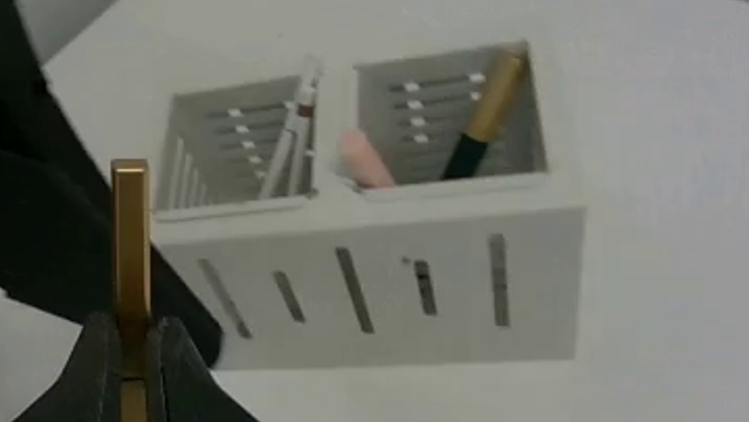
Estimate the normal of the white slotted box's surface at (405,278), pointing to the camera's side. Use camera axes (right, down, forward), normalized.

x=0.01, y=0.80, z=-0.60

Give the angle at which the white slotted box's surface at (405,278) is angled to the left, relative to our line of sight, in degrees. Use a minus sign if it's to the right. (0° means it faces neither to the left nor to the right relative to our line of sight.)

-2

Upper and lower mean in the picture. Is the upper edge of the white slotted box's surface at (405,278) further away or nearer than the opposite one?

nearer

